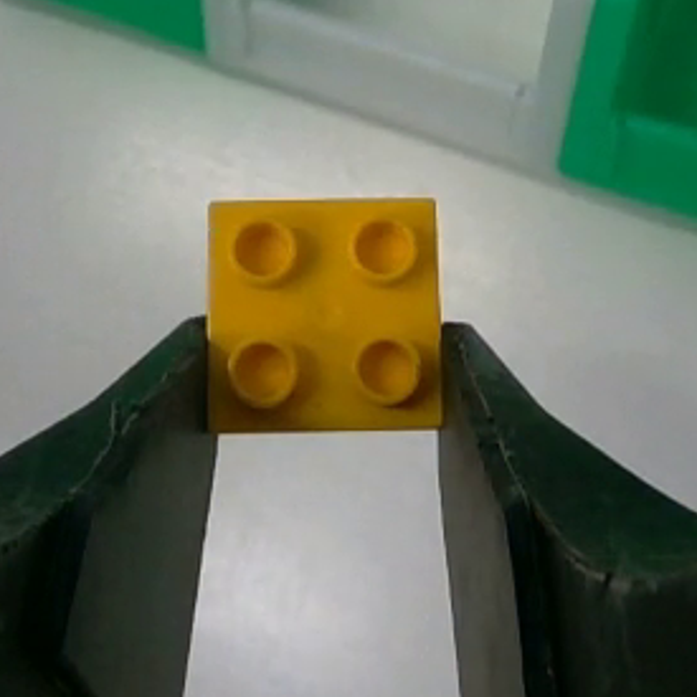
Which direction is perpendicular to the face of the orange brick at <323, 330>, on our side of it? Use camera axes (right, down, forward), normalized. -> (-0.01, -0.08, -1.00)
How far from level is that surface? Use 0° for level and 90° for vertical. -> 16 deg
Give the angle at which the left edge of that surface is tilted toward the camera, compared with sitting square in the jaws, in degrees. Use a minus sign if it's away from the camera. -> 1
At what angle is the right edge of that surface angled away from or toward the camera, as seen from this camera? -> 2 deg toward the camera
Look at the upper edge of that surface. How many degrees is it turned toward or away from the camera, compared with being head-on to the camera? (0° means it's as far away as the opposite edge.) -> 5 deg away from the camera
